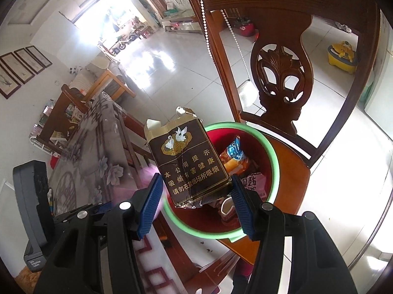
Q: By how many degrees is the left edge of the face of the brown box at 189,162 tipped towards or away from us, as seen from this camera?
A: away from us by 8°
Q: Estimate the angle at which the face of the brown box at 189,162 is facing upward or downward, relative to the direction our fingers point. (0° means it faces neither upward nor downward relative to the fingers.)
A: upward by 34°
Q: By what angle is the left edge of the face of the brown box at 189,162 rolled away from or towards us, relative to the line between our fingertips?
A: away from us by 6°
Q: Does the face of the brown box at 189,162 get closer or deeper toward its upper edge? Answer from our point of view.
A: deeper
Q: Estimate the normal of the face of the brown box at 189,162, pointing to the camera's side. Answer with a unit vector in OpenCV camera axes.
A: [-0.10, -0.28, -0.95]
